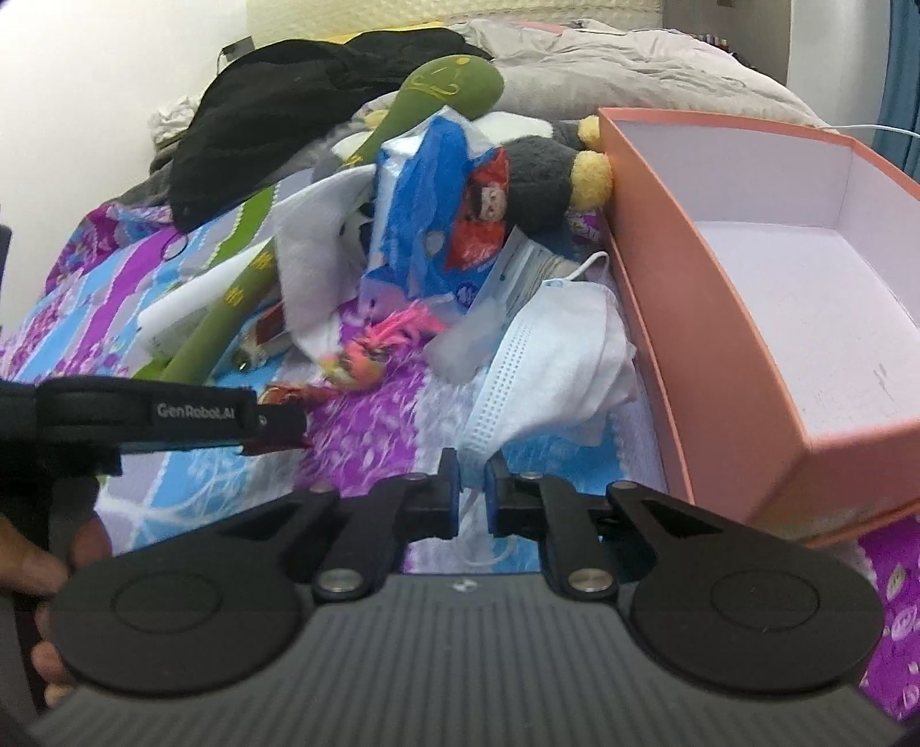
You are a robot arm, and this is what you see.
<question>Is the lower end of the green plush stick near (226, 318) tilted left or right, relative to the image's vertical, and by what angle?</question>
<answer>Left by 37 deg</answer>
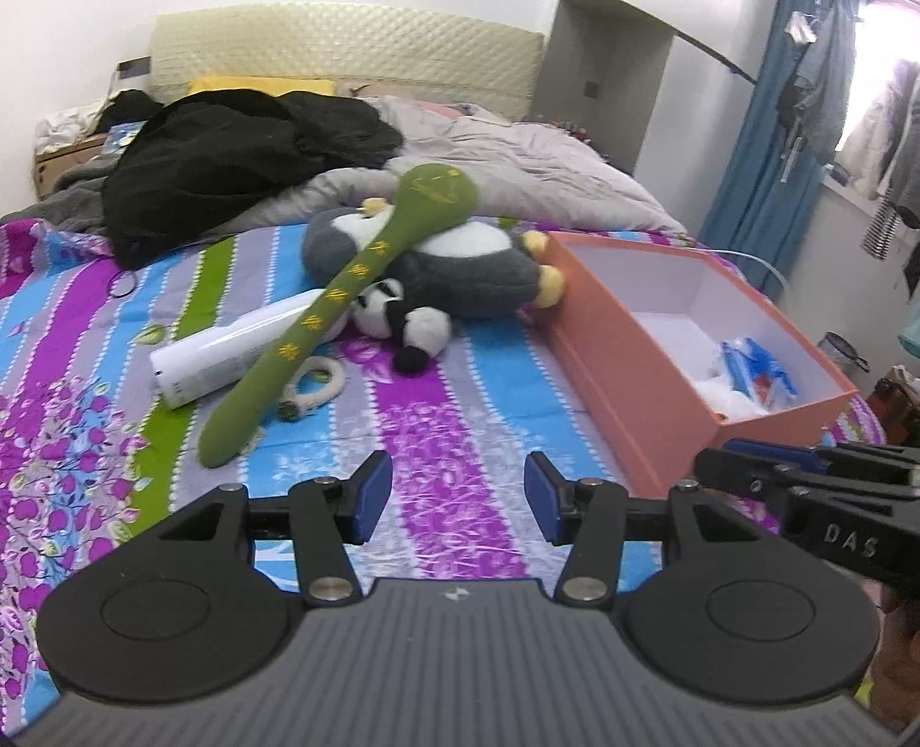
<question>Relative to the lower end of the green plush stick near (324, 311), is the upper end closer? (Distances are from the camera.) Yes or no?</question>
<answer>No</answer>
